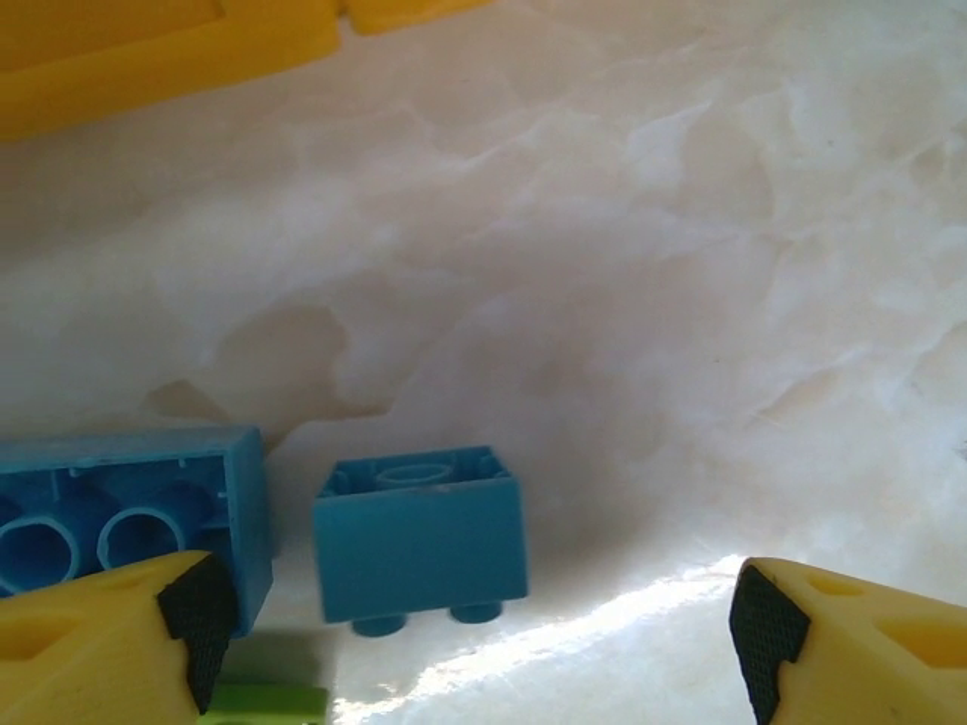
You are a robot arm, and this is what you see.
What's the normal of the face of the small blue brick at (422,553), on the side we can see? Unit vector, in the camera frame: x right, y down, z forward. [0.16, 0.01, -0.99]
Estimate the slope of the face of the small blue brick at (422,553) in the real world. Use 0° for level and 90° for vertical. 2°
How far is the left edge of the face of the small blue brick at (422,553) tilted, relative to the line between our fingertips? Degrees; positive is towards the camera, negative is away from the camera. 9
